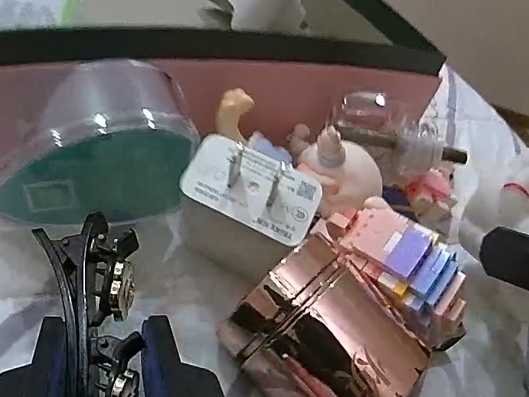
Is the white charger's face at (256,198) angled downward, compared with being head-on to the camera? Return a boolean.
False

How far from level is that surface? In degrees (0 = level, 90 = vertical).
22 degrees.

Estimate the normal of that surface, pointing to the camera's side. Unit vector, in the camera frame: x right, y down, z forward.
(0.19, -0.41, -0.89)

